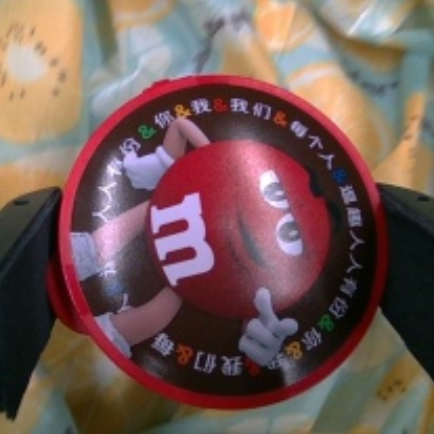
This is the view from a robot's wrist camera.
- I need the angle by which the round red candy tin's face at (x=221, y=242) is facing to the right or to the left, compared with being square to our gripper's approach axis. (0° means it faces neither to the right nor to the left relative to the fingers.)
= 4 degrees to the right
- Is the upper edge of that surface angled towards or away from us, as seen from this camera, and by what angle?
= 0 degrees
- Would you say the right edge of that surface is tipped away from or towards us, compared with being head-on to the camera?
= away from us
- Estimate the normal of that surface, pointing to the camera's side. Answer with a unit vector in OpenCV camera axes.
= [0.16, -0.05, -0.99]
